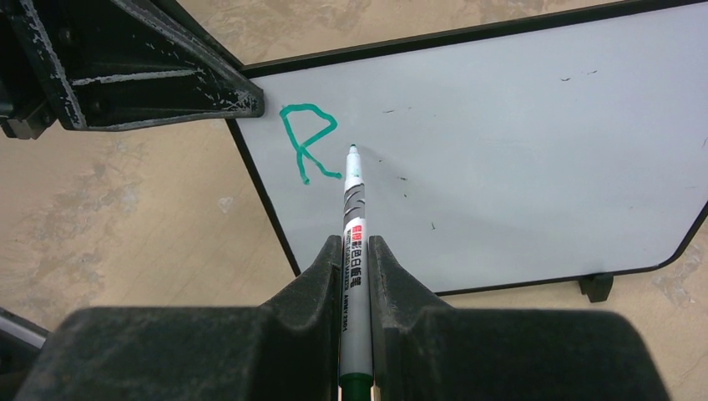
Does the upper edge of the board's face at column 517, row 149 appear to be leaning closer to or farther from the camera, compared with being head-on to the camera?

Closer

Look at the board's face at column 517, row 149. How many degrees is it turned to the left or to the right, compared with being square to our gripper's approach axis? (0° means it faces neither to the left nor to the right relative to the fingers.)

0 degrees

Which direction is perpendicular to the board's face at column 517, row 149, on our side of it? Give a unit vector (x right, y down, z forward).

(-0.01, 0.64, -0.77)

